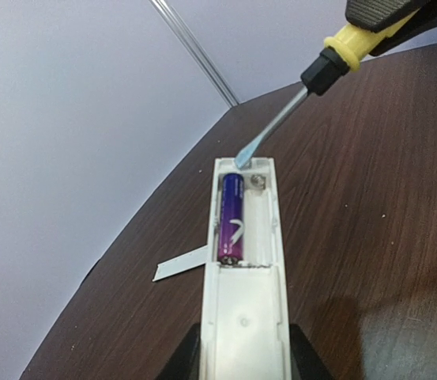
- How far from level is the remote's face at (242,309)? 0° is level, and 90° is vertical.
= 35°.
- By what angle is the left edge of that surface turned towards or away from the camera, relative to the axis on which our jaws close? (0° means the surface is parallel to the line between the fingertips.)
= 1° away.
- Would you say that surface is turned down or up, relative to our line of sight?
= Up.
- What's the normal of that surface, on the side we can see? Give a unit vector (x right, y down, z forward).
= (-0.08, -0.67, -0.74)
